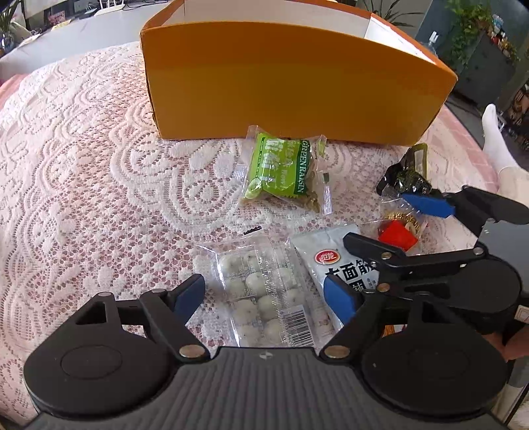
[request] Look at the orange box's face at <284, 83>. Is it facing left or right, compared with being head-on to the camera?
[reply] Right.
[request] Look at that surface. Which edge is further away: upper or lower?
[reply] The lower edge.
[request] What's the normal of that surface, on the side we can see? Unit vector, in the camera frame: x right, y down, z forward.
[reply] x=0.12, y=0.86, z=-0.49
